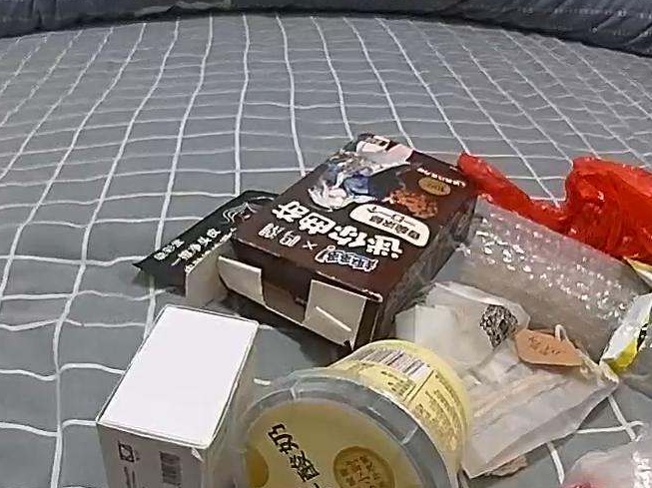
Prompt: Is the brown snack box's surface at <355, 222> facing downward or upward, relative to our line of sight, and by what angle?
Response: Upward by 55 degrees

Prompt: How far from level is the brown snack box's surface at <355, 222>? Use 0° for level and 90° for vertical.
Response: 3 degrees

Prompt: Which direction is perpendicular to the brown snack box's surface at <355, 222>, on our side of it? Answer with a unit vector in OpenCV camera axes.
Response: (0.05, -0.80, -0.60)

